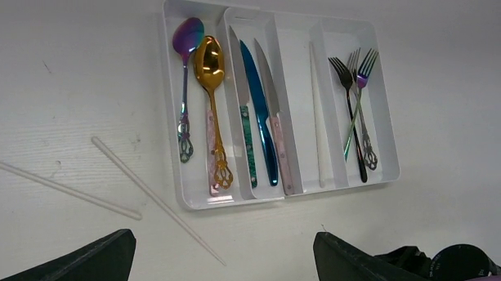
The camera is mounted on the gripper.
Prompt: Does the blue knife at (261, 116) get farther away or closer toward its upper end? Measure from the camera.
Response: farther away

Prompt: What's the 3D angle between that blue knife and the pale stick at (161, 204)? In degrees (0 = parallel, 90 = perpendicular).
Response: 35°

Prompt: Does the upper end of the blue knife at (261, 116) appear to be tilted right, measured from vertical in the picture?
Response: no

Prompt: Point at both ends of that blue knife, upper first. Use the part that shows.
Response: (245, 40) and (276, 185)

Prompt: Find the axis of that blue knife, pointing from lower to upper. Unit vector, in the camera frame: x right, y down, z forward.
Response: x=-0.21, y=-0.96, z=0.20

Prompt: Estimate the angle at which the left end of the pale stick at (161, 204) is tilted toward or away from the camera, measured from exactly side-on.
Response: 3° toward the camera

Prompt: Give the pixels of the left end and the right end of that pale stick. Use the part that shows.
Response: (92, 138) and (226, 265)

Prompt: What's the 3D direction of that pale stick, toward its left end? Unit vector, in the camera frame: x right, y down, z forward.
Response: x=-0.68, y=-0.73, z=-0.10

